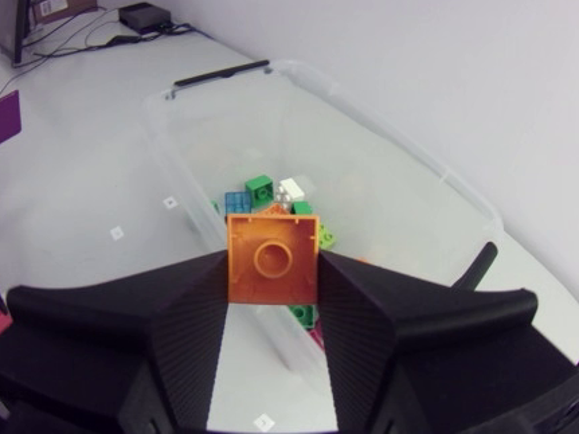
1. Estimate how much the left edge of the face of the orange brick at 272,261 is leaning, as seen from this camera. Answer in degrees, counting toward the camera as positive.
1
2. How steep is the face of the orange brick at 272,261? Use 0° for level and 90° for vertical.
33°.
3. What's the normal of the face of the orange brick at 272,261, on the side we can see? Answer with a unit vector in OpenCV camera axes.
[0.07, -0.07, -0.99]
